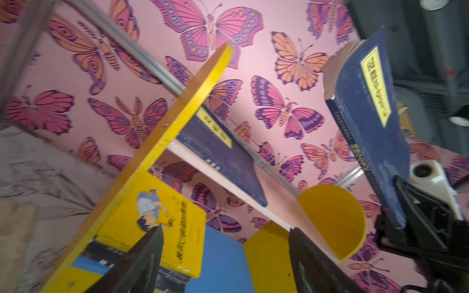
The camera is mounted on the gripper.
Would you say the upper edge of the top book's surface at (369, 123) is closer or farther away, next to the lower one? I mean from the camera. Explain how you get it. Normal (right, down, forward): [0.56, -0.08, -0.83]
Result: farther away
